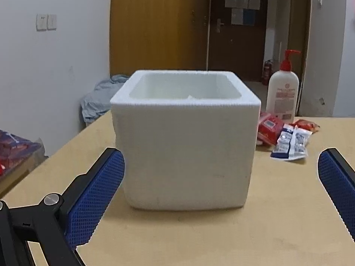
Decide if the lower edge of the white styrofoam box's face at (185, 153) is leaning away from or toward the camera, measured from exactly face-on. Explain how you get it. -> Normal (right, down, forward): [-0.02, 0.45, -0.89]
Result: away
